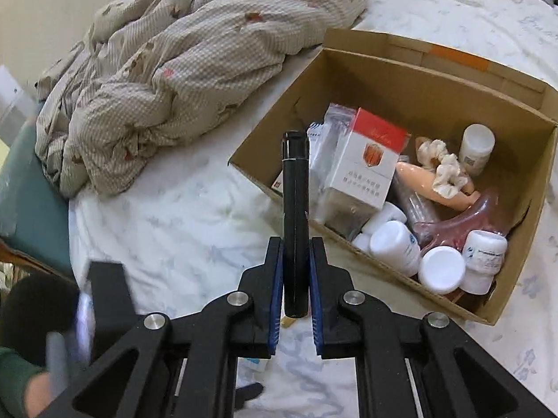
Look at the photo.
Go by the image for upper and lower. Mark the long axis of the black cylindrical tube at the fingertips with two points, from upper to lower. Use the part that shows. (x=297, y=131) and (x=296, y=317)
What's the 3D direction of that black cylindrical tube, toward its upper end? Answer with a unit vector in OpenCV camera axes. x=0.00, y=-1.00, z=-0.04
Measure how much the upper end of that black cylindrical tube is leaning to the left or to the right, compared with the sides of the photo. 0 deg
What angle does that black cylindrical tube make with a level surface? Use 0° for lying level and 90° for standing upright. 28 deg
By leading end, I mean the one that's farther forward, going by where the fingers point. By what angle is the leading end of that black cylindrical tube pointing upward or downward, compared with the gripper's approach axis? 70 deg up
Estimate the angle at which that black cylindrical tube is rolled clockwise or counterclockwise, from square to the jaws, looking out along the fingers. 0 deg
